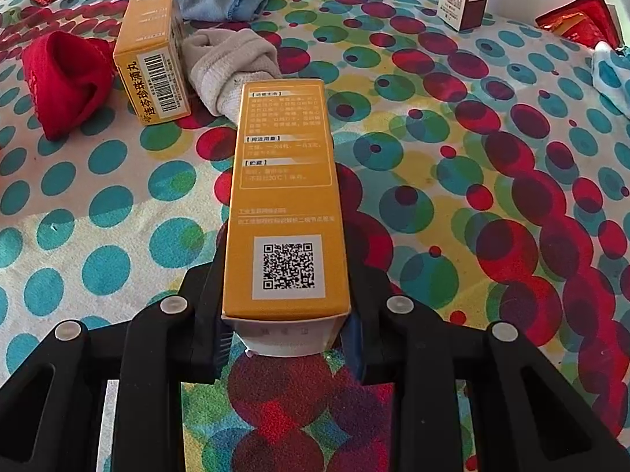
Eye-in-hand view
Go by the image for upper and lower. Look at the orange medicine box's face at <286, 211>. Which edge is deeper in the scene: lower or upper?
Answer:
upper
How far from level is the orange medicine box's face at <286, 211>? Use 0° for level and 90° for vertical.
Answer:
1°
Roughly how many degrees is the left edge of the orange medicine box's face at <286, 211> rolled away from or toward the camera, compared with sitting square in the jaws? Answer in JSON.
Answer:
{"direction": "away", "degrees": 2}
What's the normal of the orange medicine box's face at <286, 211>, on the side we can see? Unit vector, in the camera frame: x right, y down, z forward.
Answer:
[0.03, -0.45, -0.89]
